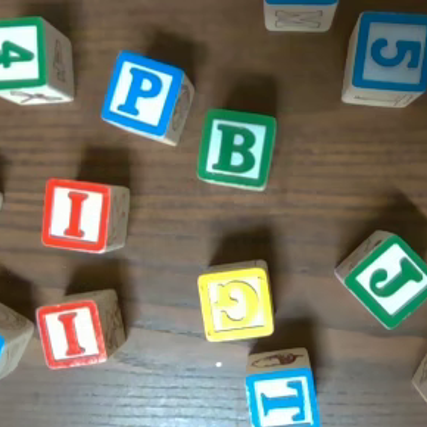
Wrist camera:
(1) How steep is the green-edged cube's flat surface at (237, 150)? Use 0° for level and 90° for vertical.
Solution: 1°
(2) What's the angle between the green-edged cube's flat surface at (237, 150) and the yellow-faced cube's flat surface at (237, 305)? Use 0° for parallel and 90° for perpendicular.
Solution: 1°
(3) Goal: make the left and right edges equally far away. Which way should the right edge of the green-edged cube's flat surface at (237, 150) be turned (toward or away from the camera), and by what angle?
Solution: Turn it away from the camera by 5°
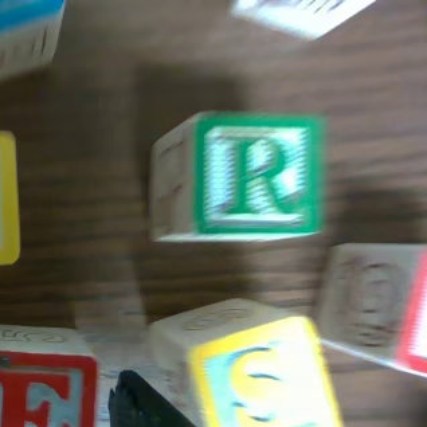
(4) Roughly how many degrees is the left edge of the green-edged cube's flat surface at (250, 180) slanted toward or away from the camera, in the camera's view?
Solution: Toward by 29°
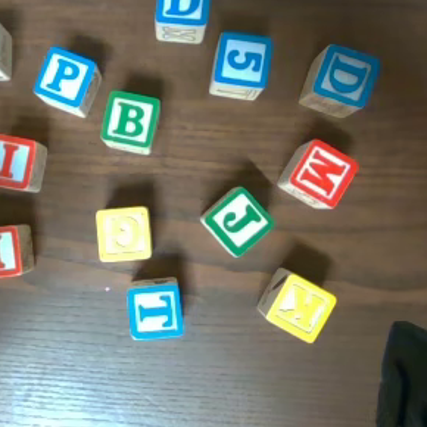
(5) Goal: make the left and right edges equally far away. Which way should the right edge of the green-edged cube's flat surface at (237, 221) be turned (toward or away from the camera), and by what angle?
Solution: Turn it toward the camera by 7°
